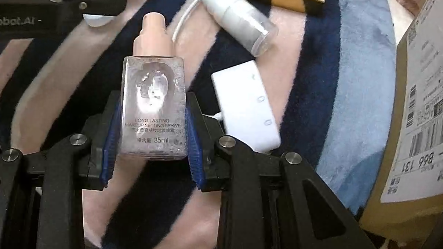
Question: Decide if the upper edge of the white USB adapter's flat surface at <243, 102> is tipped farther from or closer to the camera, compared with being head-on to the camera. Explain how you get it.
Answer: Normal (right, down, forward): [-0.04, -0.24, -0.97]
Result: Farther.

